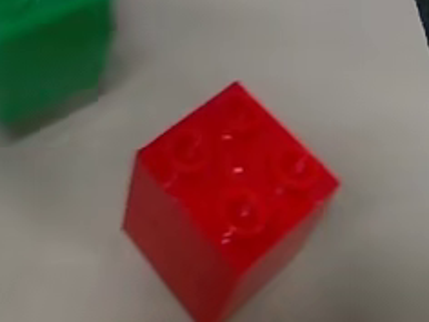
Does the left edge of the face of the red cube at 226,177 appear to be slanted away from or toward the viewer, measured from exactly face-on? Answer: toward the viewer
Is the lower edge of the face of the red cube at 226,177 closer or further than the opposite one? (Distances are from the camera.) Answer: closer
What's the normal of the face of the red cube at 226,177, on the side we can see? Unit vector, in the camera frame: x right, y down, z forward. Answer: [0.15, -0.44, -0.88]
